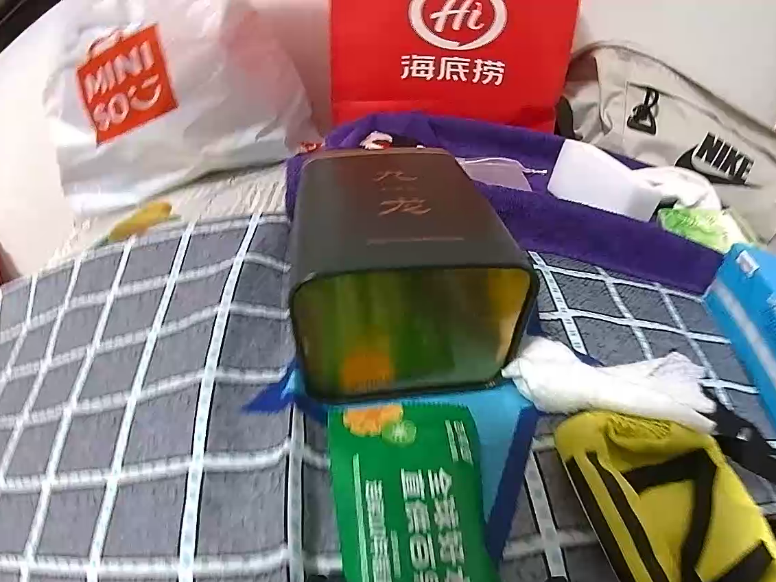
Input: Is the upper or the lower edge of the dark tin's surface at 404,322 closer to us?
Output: upper
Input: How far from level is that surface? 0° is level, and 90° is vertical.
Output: 89 deg
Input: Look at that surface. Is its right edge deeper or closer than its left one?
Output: deeper
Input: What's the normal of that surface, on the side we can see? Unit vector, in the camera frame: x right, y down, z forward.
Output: [0.13, 0.59, -0.79]
